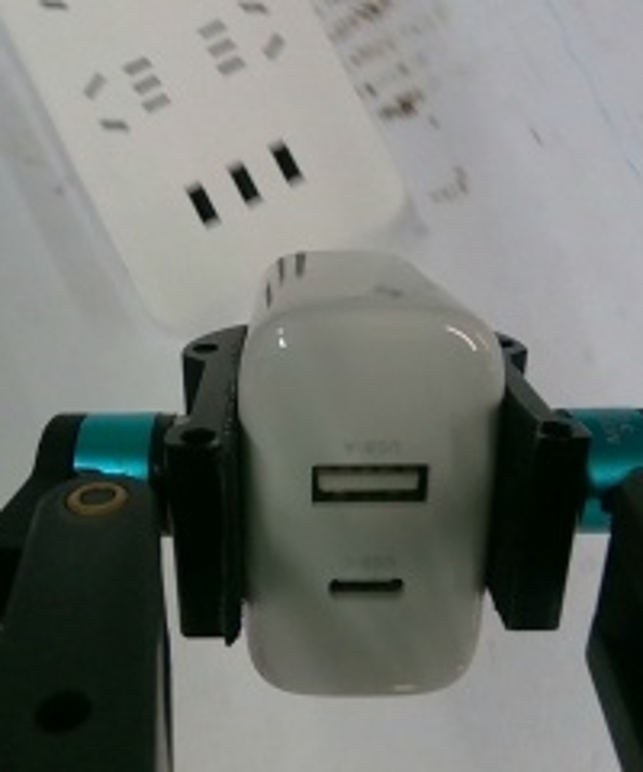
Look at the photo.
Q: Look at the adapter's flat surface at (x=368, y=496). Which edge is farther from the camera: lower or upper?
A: lower
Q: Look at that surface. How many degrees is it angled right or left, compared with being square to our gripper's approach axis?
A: 0 degrees
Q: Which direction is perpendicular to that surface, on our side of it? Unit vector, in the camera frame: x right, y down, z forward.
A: (0.07, 0.27, -0.96)
